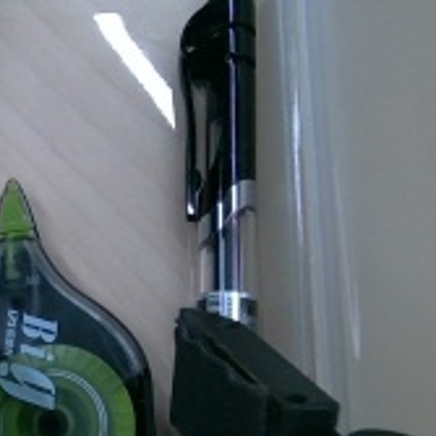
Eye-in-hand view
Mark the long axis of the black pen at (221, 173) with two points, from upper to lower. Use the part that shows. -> (211, 1) and (229, 328)
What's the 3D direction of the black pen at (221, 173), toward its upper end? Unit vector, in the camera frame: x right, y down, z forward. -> x=-0.07, y=-0.95, z=0.31
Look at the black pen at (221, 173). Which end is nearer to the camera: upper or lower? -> The lower end.
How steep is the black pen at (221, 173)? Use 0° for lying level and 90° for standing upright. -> 0°.
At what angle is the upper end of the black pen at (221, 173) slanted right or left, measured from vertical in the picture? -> 3° left.
